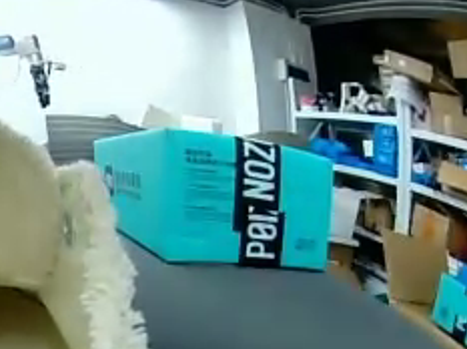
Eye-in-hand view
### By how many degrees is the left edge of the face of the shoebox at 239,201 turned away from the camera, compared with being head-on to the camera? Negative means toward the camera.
-30

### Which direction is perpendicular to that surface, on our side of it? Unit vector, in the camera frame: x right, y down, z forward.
(0.49, 0.06, -0.87)

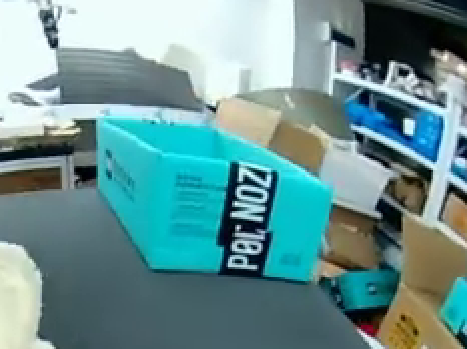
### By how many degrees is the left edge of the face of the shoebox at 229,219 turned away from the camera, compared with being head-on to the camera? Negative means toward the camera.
-25

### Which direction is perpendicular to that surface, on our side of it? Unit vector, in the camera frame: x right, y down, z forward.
(0.41, 0.27, -0.87)

